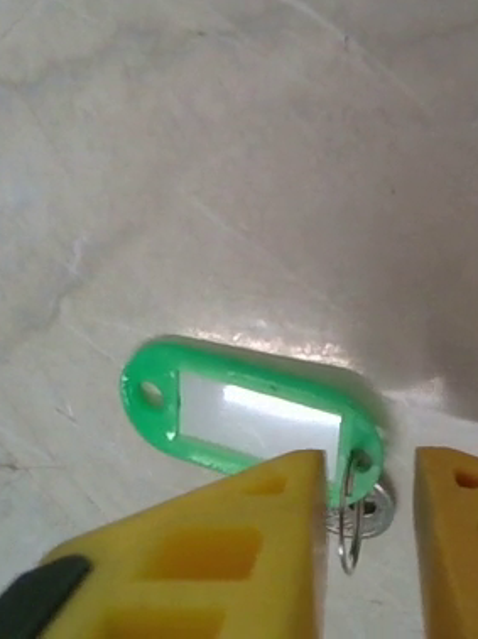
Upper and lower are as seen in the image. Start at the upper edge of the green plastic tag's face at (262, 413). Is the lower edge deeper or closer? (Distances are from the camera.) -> deeper
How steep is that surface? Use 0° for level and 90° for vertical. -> 3°
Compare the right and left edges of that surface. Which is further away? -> the left edge
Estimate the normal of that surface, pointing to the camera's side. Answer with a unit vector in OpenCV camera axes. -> (-0.45, 0.48, -0.75)
